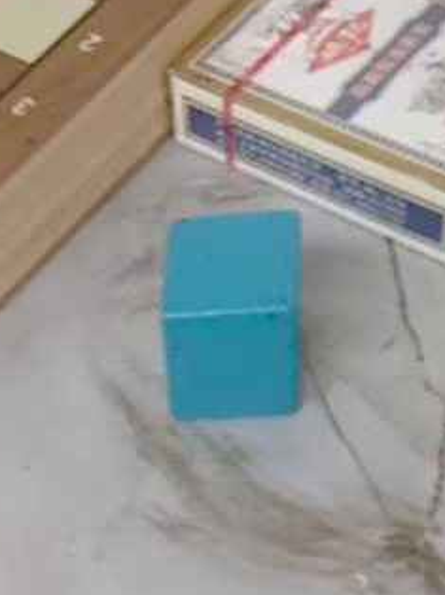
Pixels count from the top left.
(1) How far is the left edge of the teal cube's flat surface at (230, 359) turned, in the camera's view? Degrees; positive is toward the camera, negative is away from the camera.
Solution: -5
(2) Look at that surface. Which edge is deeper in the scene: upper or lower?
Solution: lower
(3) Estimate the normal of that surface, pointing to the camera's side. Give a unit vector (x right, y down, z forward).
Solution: [-0.07, 0.62, -0.78]
